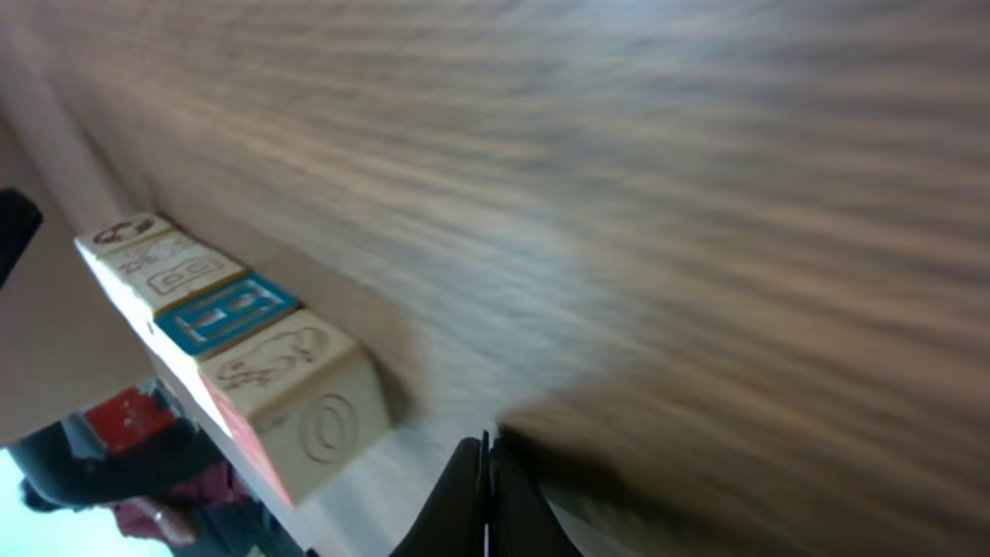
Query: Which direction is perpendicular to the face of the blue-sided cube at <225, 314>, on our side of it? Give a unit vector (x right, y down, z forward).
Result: x=-0.12, y=-0.84, z=-0.53
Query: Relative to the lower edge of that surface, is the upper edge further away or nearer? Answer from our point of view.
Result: Further away.
